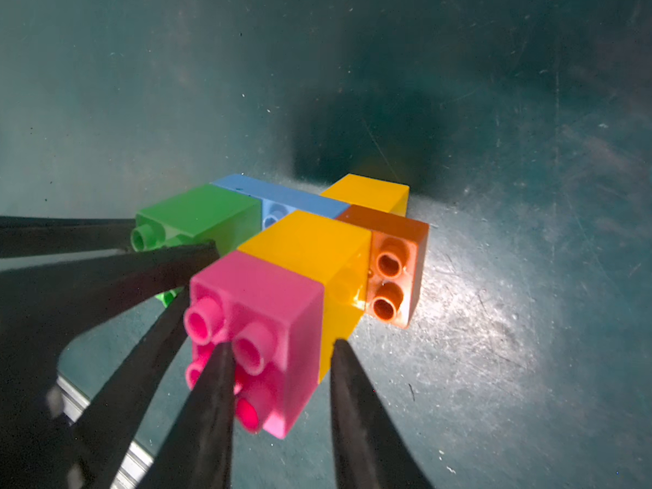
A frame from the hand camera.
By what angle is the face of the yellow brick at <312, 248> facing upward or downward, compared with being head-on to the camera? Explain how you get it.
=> Normal (right, down, forward): (0.13, -0.86, -0.50)
Result: 59 degrees up
